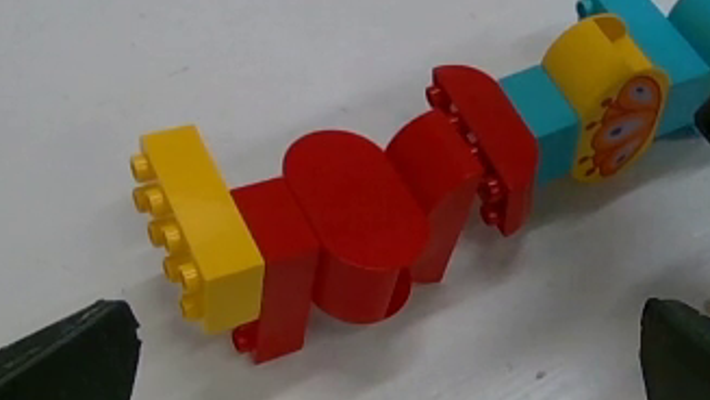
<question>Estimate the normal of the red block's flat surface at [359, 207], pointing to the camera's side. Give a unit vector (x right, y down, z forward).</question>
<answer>x=0.13, y=-0.62, z=-0.77</answer>
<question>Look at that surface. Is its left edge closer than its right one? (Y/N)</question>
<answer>Y</answer>
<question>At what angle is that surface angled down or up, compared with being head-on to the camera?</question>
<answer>up by 39°</answer>
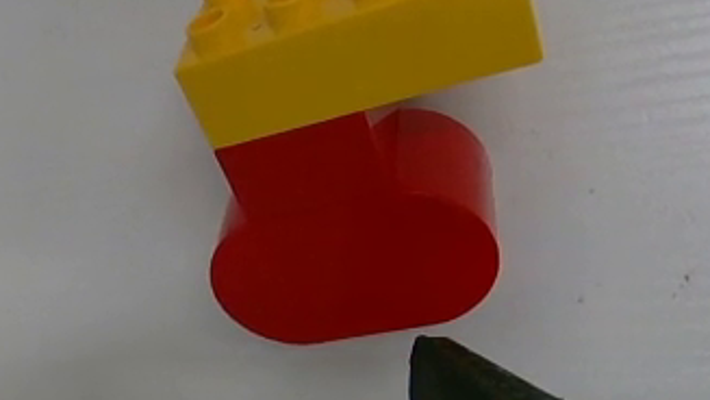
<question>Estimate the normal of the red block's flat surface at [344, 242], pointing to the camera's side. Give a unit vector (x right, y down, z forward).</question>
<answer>x=-0.07, y=0.57, z=-0.82</answer>
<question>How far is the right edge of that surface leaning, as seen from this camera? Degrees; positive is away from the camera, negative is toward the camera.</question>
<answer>-6</answer>
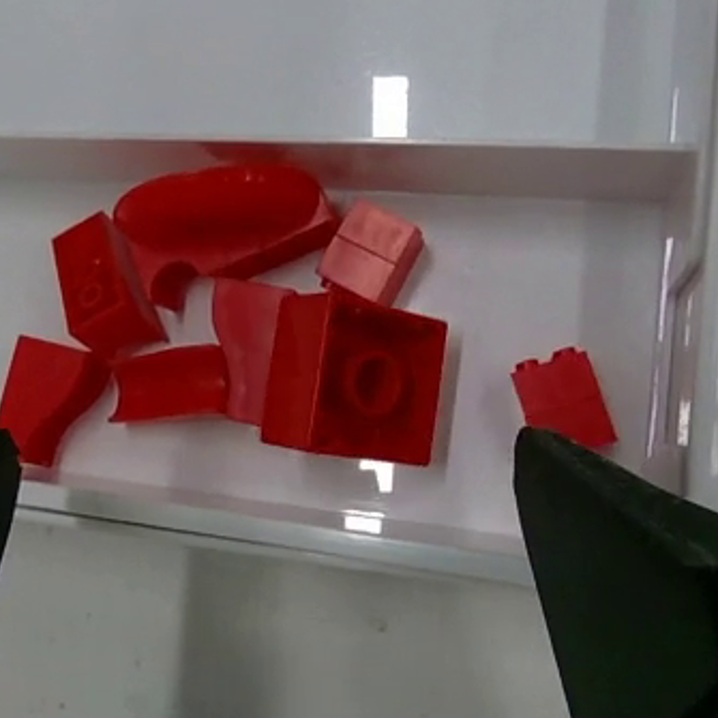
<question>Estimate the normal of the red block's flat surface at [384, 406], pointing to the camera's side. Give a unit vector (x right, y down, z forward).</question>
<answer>x=0.49, y=0.04, z=-0.87</answer>
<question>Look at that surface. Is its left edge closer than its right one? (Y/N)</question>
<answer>Y</answer>
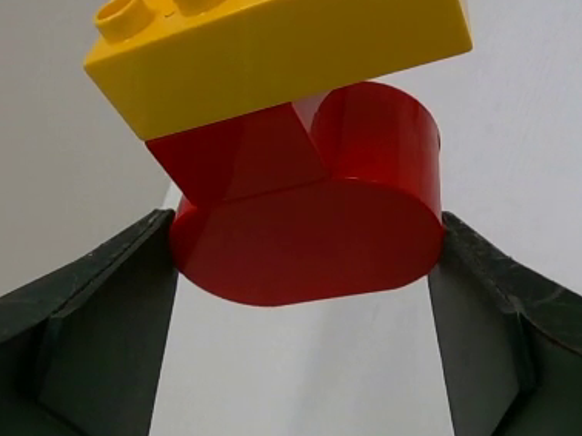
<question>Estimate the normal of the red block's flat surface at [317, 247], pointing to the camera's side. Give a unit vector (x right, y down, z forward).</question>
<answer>x=-0.11, y=0.70, z=-0.71</answer>
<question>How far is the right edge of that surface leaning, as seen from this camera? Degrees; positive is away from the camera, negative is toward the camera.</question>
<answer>-6</answer>
